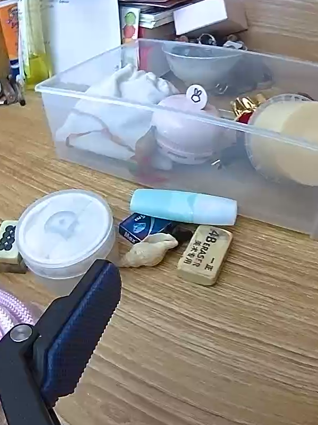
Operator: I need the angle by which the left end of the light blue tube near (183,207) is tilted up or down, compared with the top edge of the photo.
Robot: up by 8°
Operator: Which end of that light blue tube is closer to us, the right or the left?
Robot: right
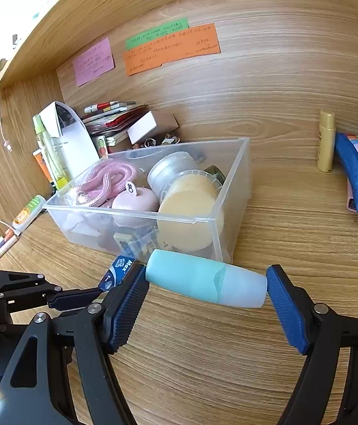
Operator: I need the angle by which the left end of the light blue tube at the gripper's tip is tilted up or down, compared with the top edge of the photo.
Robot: up by 14°
